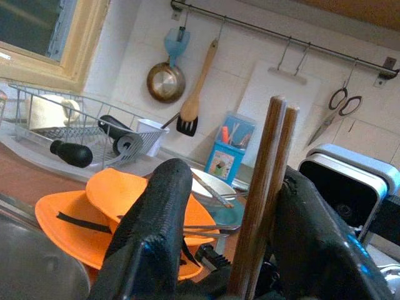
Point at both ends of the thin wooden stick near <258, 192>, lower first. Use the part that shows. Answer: <233, 295> and <279, 96>
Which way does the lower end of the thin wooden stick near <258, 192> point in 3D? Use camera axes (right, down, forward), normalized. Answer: x=-0.19, y=0.97, z=0.12
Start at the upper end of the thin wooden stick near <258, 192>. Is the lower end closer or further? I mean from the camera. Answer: Further.
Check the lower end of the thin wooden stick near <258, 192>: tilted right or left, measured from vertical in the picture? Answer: Left.
